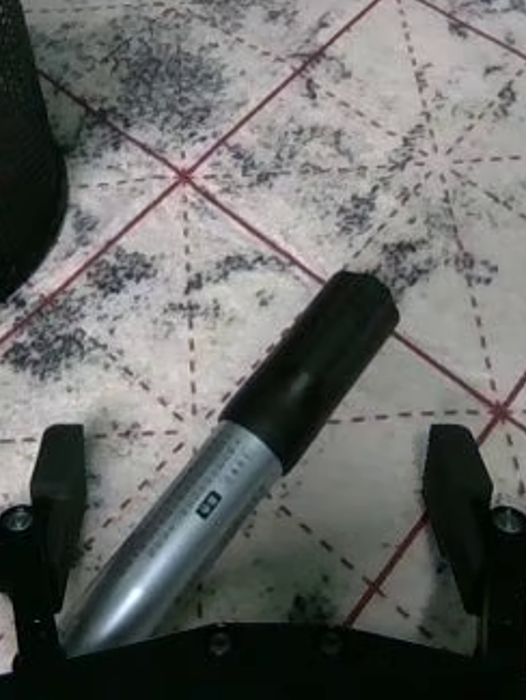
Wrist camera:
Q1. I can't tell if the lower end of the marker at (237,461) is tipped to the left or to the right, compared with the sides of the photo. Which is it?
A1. to the left

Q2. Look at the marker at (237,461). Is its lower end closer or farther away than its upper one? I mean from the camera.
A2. closer

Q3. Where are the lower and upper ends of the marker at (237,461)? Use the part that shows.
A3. (80,663) and (377,280)

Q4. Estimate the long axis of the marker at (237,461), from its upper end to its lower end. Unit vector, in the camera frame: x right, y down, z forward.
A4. x=-0.60, y=0.73, z=-0.33

